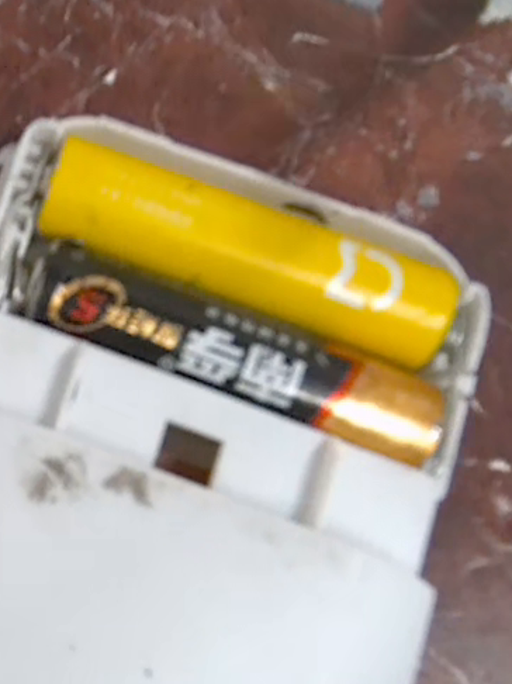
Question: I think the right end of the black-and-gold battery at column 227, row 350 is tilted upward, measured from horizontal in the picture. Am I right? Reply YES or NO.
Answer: NO

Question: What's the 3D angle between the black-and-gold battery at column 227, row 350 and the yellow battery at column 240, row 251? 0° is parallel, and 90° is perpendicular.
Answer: 1°

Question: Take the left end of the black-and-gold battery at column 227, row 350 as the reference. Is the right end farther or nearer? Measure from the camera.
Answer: farther

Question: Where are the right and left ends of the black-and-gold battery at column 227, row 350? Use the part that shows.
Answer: column 444, row 436 and column 32, row 272

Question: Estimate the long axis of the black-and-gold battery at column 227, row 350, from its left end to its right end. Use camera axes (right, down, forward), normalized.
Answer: [0.90, 0.37, 0.21]

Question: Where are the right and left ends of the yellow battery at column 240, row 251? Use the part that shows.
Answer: column 447, row 333 and column 52, row 178

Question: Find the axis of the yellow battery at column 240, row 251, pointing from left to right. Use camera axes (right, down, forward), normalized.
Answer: [0.90, 0.37, 0.23]

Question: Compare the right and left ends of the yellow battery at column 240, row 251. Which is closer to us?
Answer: left

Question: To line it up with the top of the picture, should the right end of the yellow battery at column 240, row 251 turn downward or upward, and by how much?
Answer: turn it 21° up

